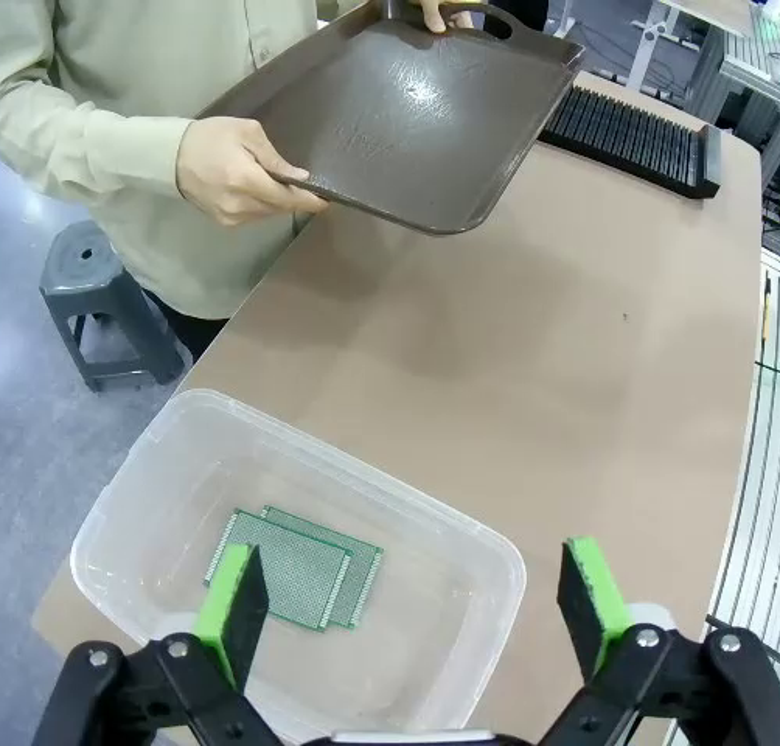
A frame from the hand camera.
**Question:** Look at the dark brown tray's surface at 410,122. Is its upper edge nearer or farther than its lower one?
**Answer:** Farther.

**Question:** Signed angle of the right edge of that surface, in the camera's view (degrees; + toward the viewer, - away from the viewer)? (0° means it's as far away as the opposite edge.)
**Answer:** 2

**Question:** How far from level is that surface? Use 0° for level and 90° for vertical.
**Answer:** 4 degrees.

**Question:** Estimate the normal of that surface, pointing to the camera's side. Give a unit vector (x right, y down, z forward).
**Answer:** (-0.05, -0.52, -0.85)

